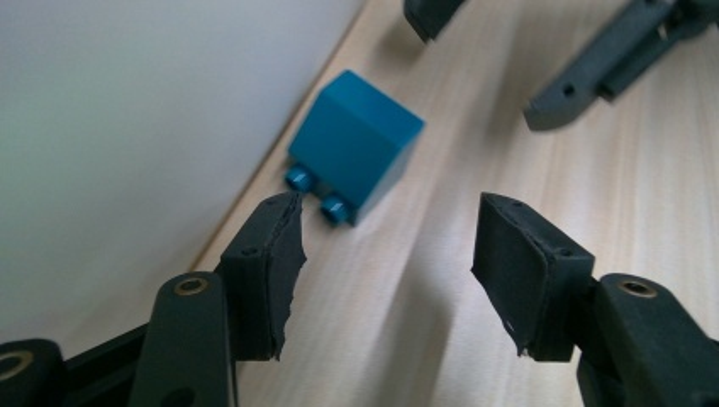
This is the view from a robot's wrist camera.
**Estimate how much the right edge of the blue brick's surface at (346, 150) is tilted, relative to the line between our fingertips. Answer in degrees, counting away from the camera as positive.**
-23

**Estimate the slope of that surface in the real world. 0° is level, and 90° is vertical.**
50 degrees

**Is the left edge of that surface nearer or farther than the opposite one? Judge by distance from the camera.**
Farther

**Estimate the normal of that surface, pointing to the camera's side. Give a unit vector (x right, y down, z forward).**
x=-0.38, y=0.24, z=-0.89

